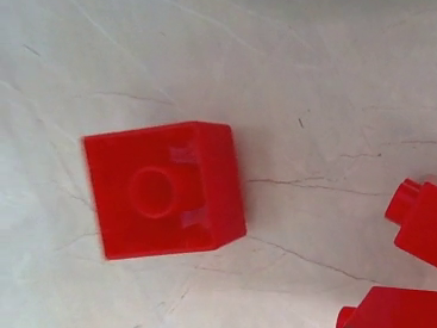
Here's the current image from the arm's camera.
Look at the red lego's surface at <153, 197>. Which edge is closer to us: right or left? right
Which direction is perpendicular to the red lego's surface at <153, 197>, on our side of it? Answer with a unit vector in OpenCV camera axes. (-0.35, 0.02, -0.94)
